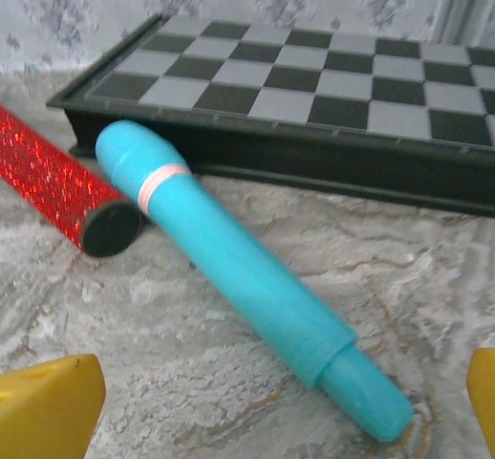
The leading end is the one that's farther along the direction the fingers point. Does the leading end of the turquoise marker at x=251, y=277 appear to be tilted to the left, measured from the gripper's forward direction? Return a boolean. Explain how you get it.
Ends: upper x=107, y=125; lower x=400, y=434
Axis, lower to upper (right, down, forward): [-0.63, -0.61, 0.48]
Fingers: [0.08, -0.43, 0.90]
Result: true
